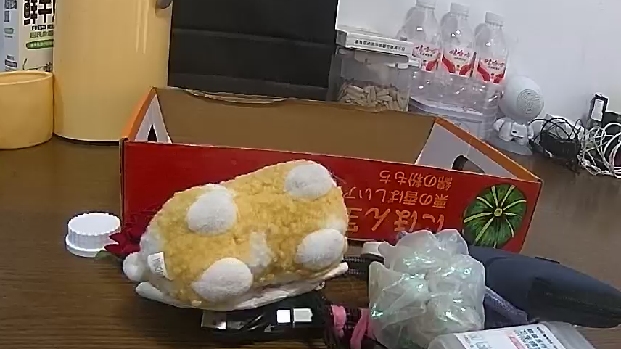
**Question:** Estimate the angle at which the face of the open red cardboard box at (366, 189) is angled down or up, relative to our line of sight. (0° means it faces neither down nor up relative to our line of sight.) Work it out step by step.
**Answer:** Normal (right, down, forward): [0.18, 0.36, -0.92]
Result: 24 degrees down

